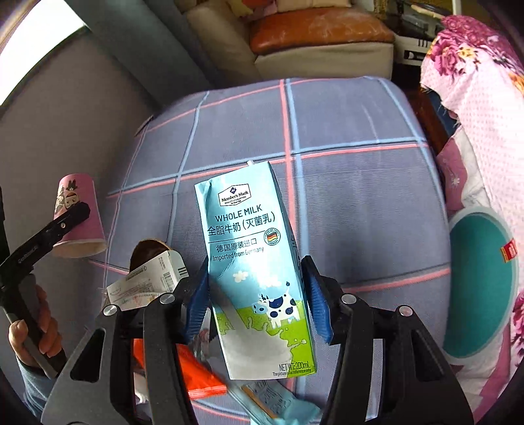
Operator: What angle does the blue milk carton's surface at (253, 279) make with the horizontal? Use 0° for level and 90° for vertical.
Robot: 9 deg.
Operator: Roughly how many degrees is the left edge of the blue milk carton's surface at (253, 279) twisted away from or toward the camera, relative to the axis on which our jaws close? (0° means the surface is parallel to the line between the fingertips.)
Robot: Away from the camera by 13 deg.
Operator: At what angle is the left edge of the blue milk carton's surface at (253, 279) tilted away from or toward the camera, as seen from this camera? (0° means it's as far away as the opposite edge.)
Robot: Away from the camera by 14 deg.
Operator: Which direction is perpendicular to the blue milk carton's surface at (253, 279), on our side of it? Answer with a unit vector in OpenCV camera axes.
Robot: (-0.20, -0.26, -0.94)
